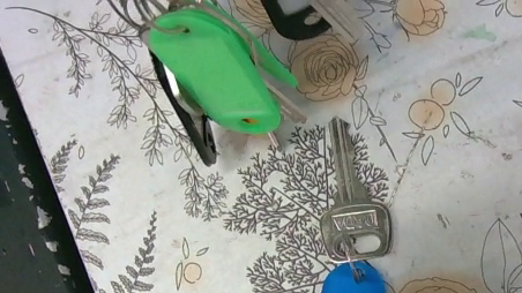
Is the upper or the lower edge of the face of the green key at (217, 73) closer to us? the upper edge
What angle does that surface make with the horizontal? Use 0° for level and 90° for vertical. 73 degrees
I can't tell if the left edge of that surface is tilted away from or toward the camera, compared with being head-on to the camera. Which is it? away from the camera
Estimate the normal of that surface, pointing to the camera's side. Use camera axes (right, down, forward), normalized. (-0.10, 0.78, -0.62)
